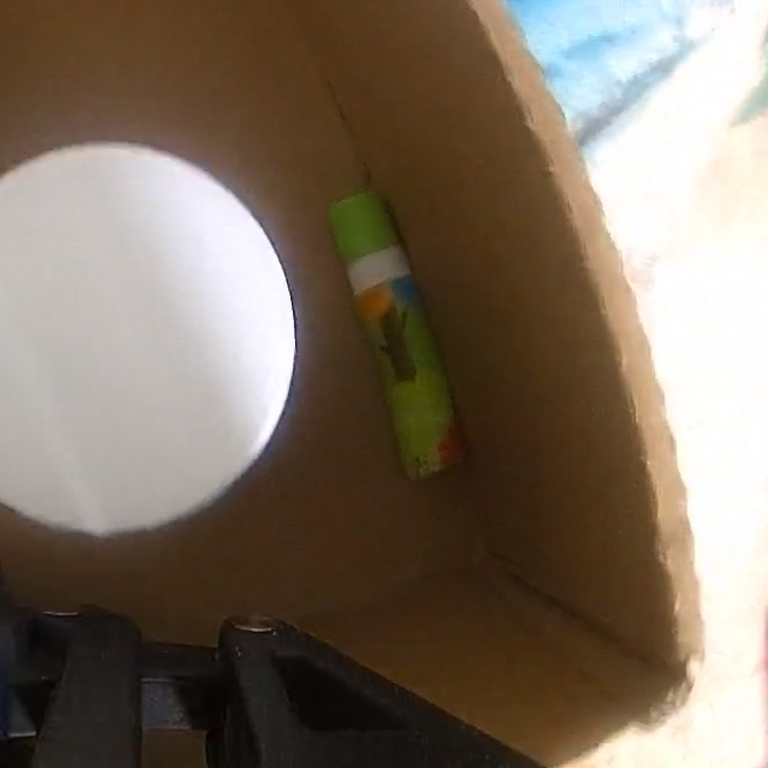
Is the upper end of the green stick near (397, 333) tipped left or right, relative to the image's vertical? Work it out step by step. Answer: Ends: upper (350, 194); lower (434, 475)
Result: left
